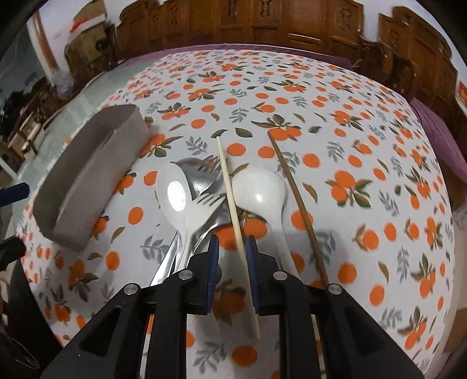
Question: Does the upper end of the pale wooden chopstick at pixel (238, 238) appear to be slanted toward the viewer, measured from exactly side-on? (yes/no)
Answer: no

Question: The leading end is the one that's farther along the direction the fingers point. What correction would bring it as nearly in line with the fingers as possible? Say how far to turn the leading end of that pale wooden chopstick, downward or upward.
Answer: turn it down by 52°

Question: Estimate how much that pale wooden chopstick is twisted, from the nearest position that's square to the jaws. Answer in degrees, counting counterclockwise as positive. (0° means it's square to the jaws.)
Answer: 13

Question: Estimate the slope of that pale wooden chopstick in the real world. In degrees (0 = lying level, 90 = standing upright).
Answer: 7°

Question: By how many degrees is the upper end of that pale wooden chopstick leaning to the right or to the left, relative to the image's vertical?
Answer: left by 11°

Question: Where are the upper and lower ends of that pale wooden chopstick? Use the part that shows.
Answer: (218, 136) and (257, 339)

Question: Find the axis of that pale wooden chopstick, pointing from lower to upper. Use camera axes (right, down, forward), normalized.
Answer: x=-0.18, y=-0.89, z=0.42

